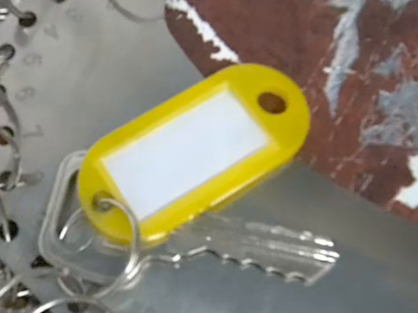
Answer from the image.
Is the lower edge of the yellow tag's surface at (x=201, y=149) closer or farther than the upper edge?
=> Closer
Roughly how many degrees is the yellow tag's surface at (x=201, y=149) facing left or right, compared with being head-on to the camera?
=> 7° right
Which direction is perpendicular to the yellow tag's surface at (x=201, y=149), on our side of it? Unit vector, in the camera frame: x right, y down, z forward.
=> x=0.12, y=-0.47, z=-0.87
